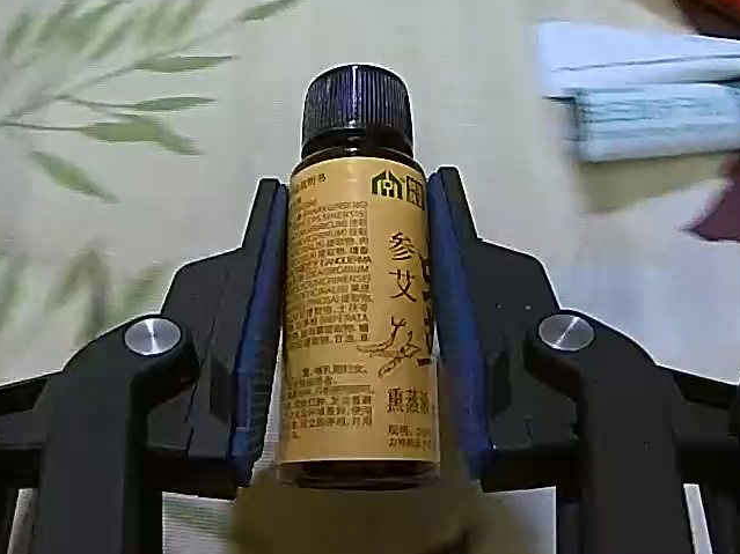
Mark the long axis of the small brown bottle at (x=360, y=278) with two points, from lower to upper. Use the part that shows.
(x=362, y=488) and (x=358, y=65)

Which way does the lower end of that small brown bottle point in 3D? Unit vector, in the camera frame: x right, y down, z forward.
(0.01, 0.94, -0.34)

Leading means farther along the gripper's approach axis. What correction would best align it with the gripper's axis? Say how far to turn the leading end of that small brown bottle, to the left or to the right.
0°

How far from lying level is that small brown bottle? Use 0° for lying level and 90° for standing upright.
1°

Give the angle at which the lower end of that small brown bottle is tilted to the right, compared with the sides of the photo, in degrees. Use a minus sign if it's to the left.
0

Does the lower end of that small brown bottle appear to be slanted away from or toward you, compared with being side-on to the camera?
toward

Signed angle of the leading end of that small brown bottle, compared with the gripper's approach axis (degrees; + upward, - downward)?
34

